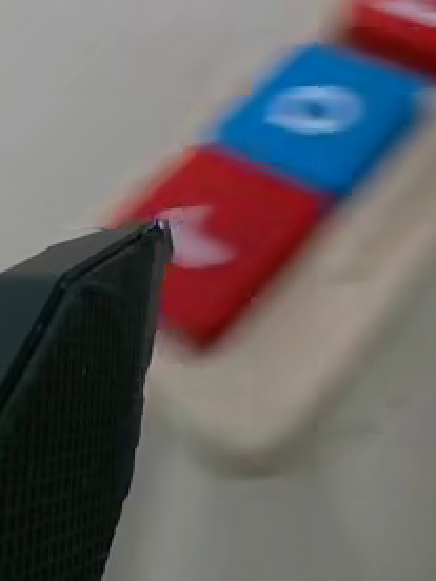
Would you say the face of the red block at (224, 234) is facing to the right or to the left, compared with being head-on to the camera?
To the left
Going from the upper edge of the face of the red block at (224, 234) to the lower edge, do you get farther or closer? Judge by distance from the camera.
Closer
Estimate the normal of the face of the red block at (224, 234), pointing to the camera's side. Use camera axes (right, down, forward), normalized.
x=-0.29, y=-0.57, z=-0.77
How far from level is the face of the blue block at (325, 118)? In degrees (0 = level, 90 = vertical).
3 deg
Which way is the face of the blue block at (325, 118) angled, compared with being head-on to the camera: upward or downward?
Upward
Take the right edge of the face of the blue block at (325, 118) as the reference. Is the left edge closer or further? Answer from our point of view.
Further
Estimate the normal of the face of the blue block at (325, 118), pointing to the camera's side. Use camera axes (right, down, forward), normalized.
x=-0.25, y=-0.57, z=-0.78
